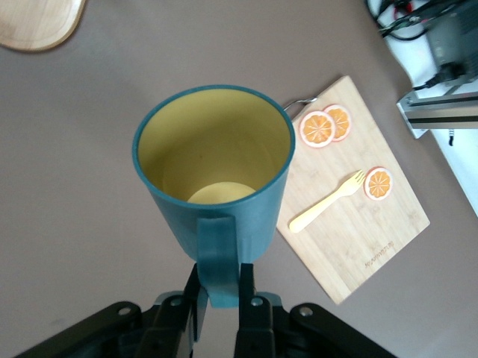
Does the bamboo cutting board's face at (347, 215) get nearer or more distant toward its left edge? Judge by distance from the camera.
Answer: nearer
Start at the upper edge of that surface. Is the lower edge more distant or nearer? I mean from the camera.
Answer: more distant
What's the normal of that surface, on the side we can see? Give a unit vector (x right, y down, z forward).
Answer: (0.23, 0.17, -0.96)
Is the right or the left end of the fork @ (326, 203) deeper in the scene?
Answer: right
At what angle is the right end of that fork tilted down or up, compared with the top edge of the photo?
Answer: up by 36°
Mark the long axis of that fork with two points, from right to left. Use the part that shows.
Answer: (365, 175) and (289, 229)
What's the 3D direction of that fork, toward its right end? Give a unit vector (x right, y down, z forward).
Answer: (0.82, -0.56, 0.08)
